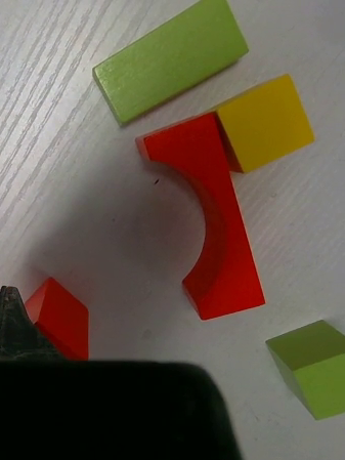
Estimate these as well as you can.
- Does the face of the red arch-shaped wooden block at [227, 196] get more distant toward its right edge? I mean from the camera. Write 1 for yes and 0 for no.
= 1
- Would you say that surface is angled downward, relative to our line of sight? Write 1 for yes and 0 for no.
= 1
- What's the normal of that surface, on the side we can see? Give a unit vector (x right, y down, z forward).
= x=0.18, y=0.22, z=-0.96
